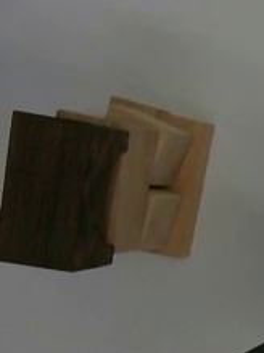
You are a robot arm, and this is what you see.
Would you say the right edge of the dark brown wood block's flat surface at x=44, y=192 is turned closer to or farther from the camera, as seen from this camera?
Closer to the camera.
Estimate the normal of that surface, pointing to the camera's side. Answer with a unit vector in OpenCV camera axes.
x=-0.45, y=-0.02, z=-0.89
